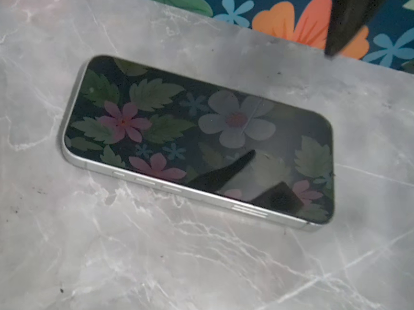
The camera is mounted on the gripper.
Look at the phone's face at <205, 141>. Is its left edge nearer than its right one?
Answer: yes
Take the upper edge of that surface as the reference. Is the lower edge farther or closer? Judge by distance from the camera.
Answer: closer
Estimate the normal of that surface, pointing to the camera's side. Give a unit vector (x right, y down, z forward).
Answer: [0.34, -0.53, -0.78]
